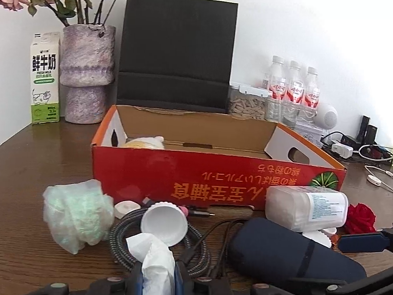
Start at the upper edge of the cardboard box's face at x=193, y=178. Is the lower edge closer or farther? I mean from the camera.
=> farther
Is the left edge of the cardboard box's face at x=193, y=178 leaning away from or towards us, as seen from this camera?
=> towards
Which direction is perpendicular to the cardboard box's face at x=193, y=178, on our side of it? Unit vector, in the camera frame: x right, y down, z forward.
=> x=0.18, y=0.38, z=-0.91
